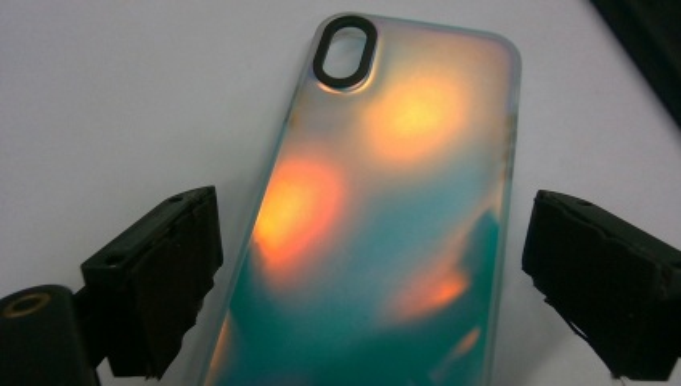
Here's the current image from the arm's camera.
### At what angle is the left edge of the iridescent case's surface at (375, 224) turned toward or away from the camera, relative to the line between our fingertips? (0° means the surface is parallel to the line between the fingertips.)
1° away.

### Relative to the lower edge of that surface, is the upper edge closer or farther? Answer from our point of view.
Farther.

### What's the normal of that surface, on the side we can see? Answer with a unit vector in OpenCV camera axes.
[-0.01, -0.31, -0.95]

